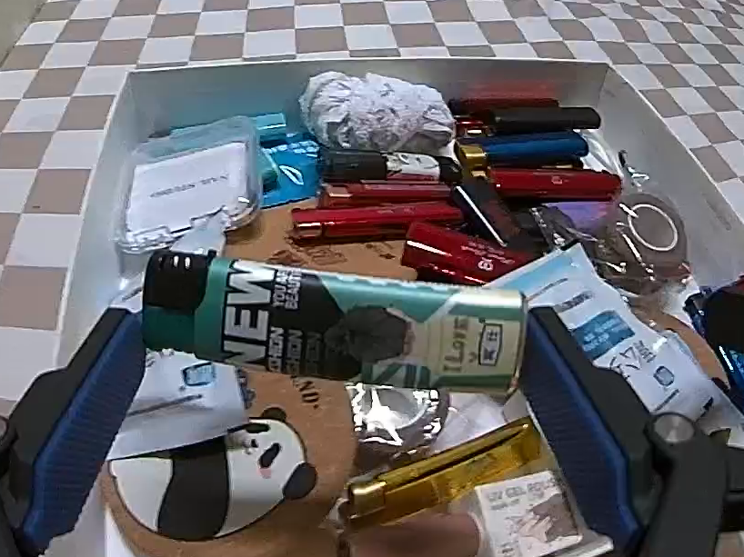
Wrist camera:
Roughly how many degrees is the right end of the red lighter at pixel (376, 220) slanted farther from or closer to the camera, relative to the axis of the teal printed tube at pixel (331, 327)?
18° farther.
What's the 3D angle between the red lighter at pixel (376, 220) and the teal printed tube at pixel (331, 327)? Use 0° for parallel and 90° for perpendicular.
23°.
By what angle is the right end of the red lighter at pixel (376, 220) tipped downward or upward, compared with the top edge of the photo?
7° up.
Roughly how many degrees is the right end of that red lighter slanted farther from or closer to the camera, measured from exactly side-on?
19° farther.
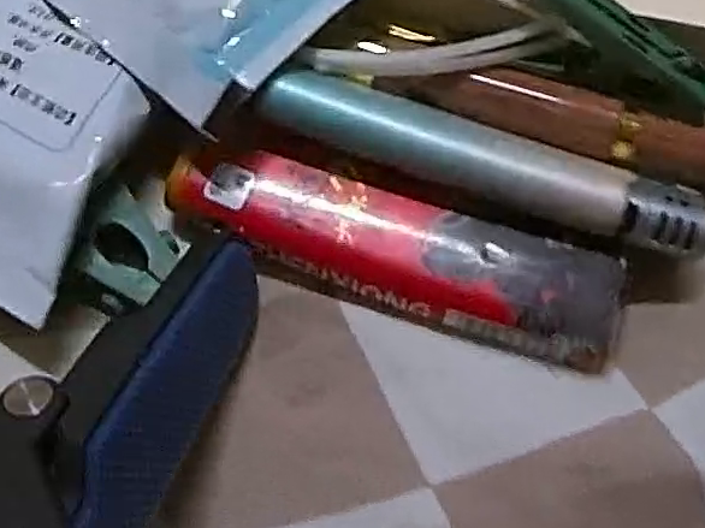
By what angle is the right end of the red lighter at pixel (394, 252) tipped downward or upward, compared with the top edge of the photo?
20° down.
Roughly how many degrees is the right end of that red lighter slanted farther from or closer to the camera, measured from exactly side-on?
2° closer.
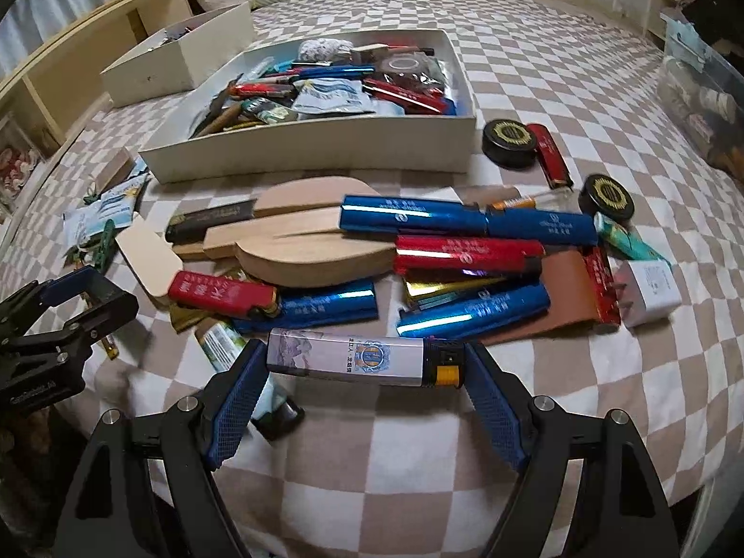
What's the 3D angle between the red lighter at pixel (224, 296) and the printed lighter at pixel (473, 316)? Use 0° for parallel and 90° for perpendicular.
18°.
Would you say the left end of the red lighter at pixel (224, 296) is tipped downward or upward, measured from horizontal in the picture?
Up.
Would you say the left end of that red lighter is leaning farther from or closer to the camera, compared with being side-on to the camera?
Farther.
